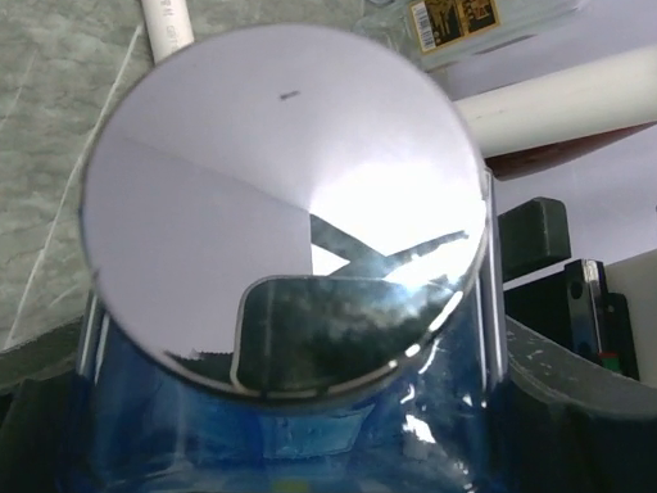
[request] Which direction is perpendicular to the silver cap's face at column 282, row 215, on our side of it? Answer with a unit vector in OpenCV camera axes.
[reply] [0.02, -0.18, -0.98]
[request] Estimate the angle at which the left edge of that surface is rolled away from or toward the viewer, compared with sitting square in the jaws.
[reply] 1° toward the viewer
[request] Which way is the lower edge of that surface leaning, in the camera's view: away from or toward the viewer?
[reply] toward the viewer
